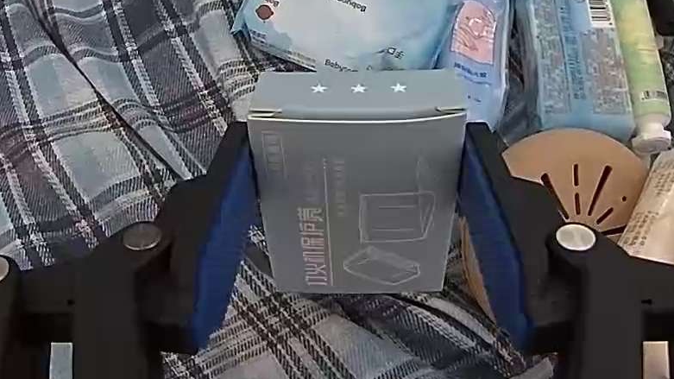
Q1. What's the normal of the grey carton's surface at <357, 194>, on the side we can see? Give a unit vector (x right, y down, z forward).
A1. (-0.02, 0.65, -0.76)

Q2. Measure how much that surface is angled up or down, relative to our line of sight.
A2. 41 deg down

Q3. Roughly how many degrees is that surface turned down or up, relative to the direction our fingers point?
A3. 5 deg down

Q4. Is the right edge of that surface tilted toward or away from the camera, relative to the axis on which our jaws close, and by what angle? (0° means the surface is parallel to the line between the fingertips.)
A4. 0 deg

